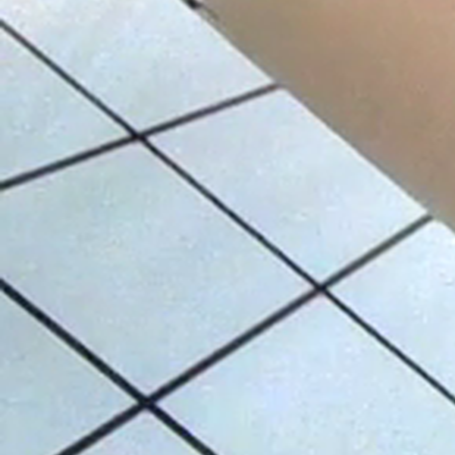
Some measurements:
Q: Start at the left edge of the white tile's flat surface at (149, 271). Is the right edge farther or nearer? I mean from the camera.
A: farther
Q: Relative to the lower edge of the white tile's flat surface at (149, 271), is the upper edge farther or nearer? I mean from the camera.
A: farther
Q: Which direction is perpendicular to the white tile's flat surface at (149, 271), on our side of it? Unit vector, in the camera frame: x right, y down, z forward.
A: [0.45, -0.68, -0.59]
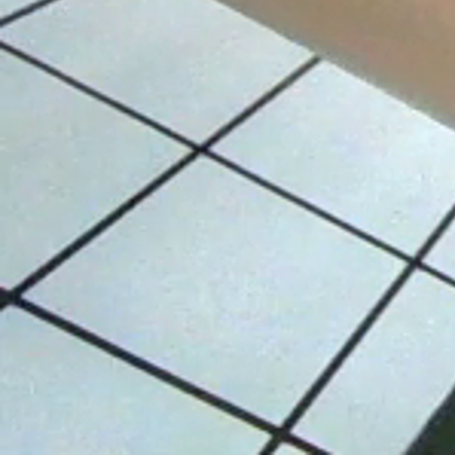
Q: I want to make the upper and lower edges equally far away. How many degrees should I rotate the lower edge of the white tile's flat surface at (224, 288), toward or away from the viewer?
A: turn it away from the viewer by 46°
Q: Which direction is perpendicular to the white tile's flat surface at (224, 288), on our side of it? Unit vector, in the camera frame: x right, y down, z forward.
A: [0.30, -0.71, -0.63]
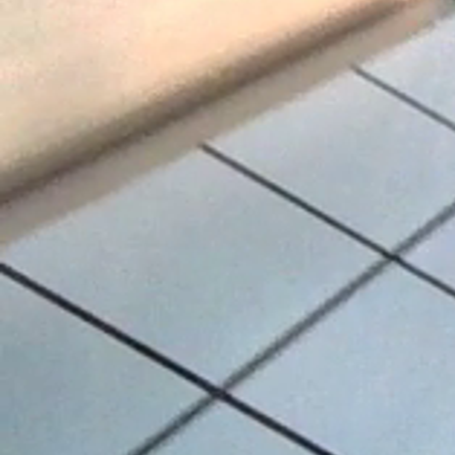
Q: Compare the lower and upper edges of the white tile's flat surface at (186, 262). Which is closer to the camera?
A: lower
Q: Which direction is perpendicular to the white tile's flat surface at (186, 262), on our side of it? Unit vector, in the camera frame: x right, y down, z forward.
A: [0.13, -0.73, -0.67]
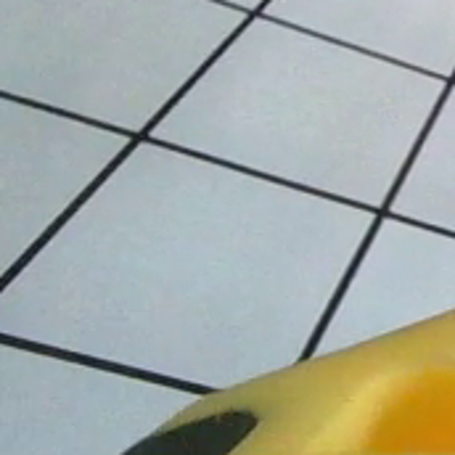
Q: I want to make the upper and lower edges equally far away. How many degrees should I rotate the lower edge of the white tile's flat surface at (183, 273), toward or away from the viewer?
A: turn it away from the viewer by 41°
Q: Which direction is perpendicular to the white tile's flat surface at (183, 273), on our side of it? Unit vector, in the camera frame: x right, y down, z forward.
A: [0.12, -0.68, -0.72]
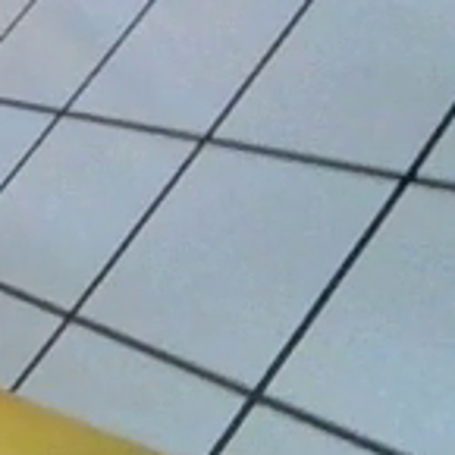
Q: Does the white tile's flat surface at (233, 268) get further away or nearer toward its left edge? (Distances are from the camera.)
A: further away
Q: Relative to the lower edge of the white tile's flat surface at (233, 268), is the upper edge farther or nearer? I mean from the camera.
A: farther
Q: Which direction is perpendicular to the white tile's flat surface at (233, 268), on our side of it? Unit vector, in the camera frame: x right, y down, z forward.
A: [-0.49, -0.63, -0.61]
